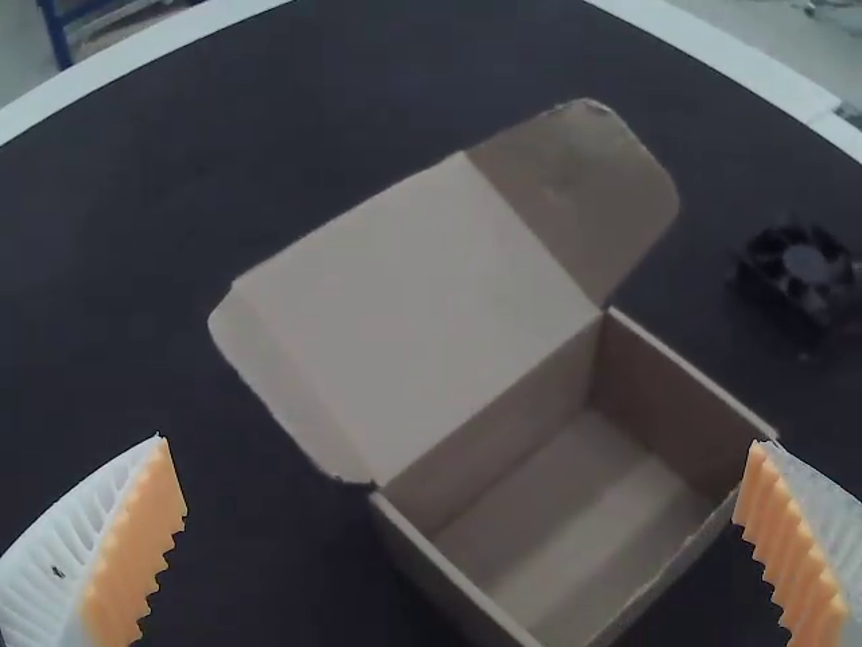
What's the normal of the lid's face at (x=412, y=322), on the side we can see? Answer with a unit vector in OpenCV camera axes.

[0.20, -0.33, -0.92]

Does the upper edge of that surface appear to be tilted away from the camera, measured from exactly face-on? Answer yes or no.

Yes.

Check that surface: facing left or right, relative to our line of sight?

Right.

